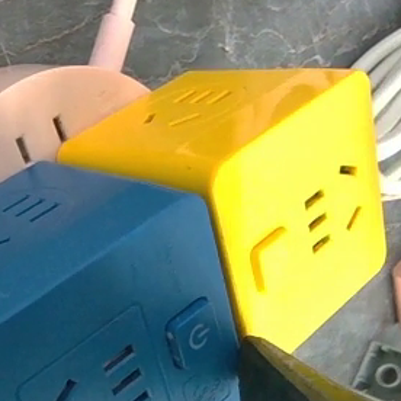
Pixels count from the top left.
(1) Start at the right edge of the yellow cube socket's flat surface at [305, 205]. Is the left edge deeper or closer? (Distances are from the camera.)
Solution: Closer
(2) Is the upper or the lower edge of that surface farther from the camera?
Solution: Lower
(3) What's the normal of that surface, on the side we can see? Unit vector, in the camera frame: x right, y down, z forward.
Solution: (0.72, 0.14, -0.68)
